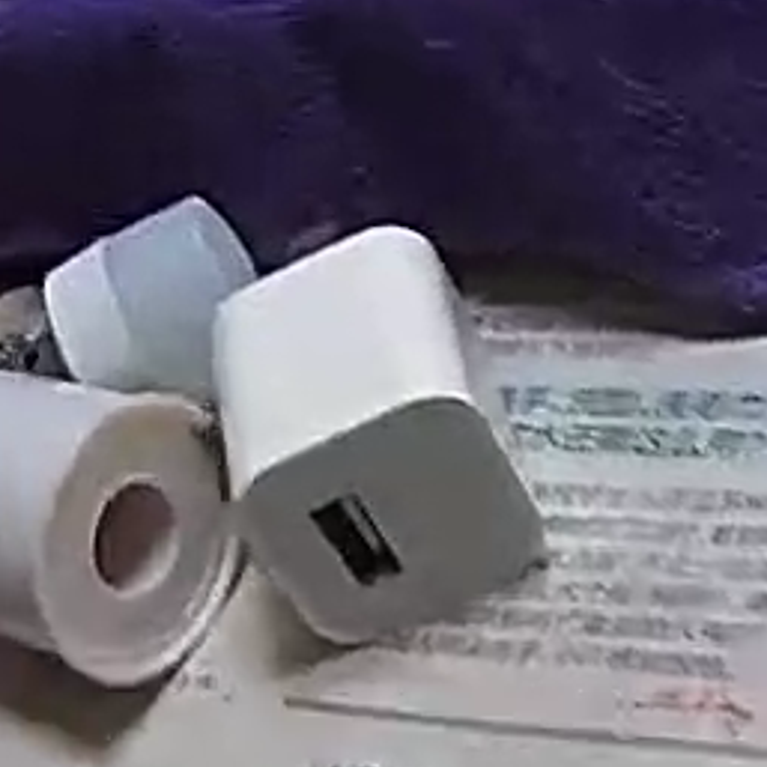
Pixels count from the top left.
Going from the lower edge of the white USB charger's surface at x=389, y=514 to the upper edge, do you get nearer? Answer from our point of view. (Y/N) Y
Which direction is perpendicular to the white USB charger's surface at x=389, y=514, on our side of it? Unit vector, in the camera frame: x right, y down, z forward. x=0.13, y=0.58, z=-0.80
